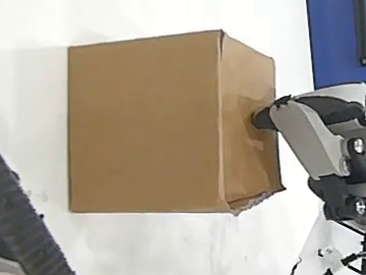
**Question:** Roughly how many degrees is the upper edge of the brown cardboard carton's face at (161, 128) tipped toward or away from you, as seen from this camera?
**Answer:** 2° away

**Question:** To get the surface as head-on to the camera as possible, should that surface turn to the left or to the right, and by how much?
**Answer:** turn it 26° right

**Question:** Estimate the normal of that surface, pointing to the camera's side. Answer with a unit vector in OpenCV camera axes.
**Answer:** [-0.40, -0.01, -0.92]

